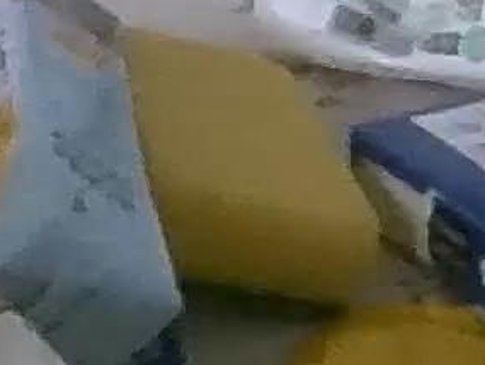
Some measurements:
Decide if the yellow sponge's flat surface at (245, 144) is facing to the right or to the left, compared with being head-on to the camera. Right.
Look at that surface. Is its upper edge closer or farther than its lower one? Farther.
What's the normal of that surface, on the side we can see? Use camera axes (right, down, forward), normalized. x=0.38, y=-0.80, z=-0.46
